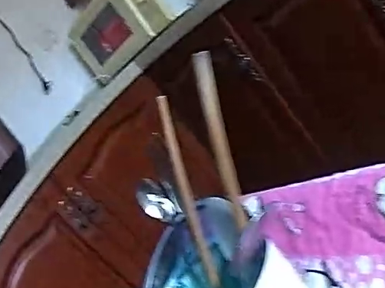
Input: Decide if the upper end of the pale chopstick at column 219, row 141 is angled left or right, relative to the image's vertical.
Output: Left
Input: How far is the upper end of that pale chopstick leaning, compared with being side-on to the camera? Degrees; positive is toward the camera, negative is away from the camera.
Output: 12
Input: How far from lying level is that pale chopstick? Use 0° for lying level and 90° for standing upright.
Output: 65 degrees
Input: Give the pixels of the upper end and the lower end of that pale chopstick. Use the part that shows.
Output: column 199, row 51 and column 244, row 230
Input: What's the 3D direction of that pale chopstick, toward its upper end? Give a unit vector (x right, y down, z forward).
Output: (-0.29, -0.94, -0.18)
